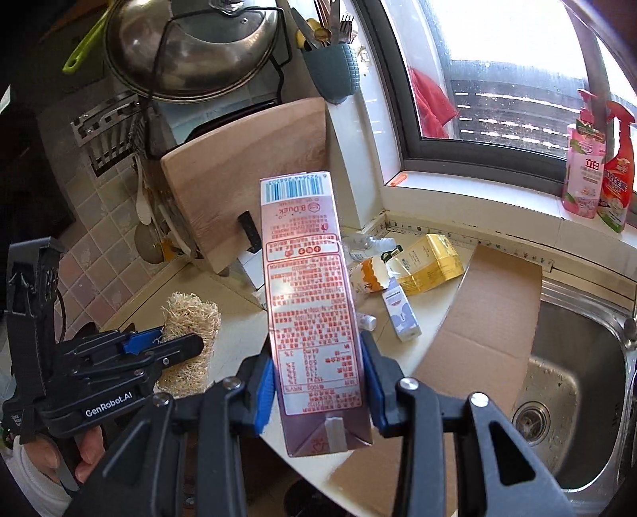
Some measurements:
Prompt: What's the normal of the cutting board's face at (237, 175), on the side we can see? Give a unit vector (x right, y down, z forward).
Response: (0.76, 0.48, -0.43)

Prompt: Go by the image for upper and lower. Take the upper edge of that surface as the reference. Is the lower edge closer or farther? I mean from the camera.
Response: farther

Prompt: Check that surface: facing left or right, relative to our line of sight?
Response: right

